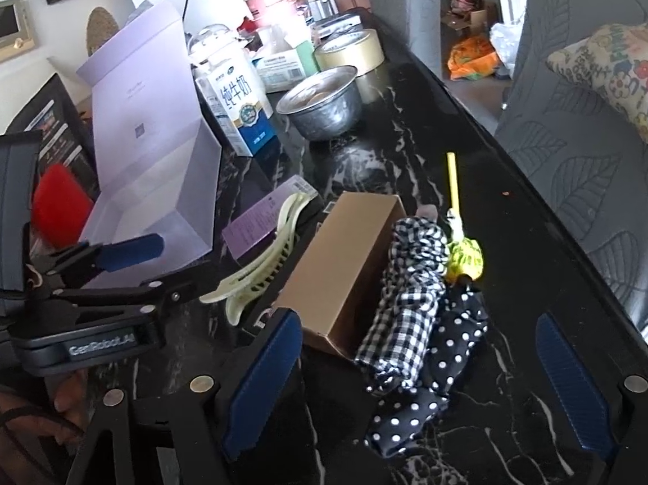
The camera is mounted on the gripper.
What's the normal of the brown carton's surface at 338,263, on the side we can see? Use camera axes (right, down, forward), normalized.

[-0.42, -0.63, -0.65]

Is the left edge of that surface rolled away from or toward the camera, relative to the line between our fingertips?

Away

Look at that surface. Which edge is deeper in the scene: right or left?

Left

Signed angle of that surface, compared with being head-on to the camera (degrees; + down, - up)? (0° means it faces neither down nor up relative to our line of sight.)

-40

